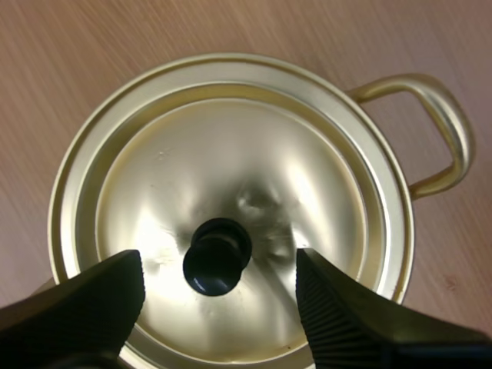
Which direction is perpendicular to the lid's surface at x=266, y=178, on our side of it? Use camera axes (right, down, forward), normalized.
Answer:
(-0.06, 0.09, -0.99)
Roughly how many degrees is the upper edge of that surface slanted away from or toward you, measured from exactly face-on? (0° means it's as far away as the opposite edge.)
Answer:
4° toward me.
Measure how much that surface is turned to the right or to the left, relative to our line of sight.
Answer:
0°.
